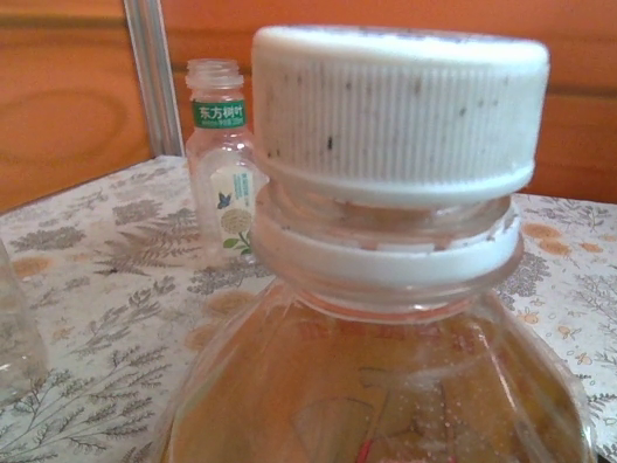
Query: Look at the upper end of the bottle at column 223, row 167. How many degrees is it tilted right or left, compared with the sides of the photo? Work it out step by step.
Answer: Ends: upper column 219, row 59; lower column 227, row 265
Result: 2 degrees left
